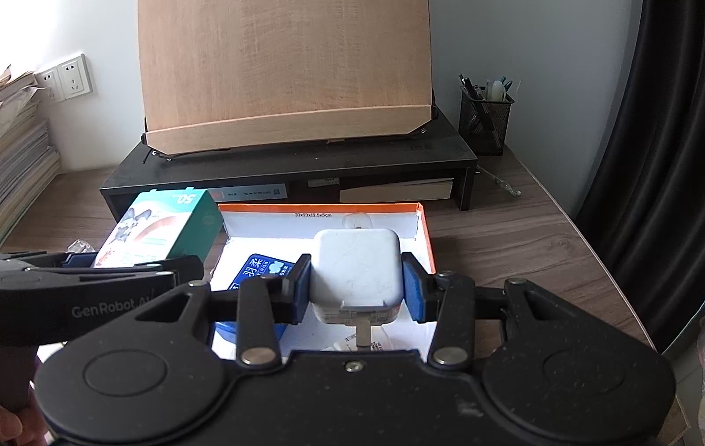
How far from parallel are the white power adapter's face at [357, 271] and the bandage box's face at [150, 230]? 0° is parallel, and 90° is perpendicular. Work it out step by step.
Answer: Normal (right, down, forward): (-0.03, -0.59, -0.81)
Other normal: (-0.15, -0.67, -0.73)
Result: 10 degrees
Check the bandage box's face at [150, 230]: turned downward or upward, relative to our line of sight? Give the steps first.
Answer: Normal (right, down, forward): (-0.15, -0.67, -0.73)
Result: upward
